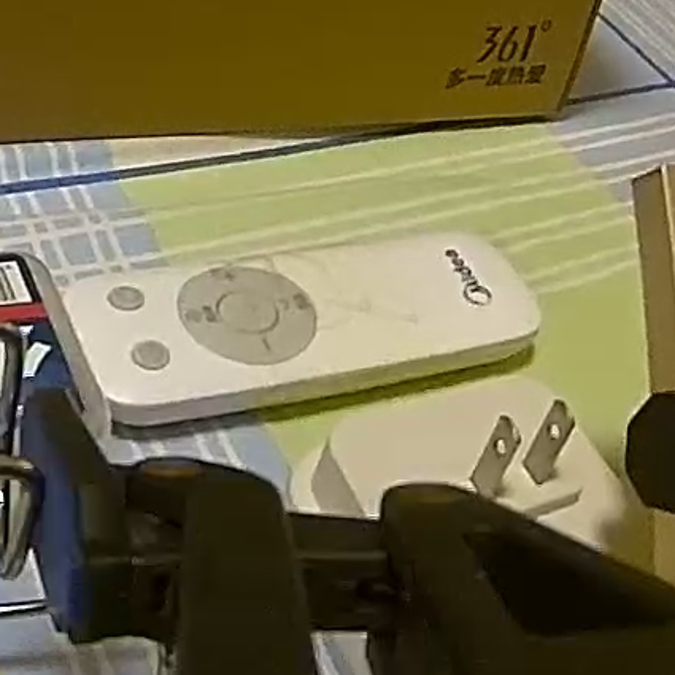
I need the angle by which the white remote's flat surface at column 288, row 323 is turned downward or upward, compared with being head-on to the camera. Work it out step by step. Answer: Normal (right, down, forward): [0.24, -0.69, -0.68]
Result: Upward by 46°
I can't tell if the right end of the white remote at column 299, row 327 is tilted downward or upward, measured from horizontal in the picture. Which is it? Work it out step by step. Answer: Ends: right column 535, row 288; left column 60, row 359
Result: Upward
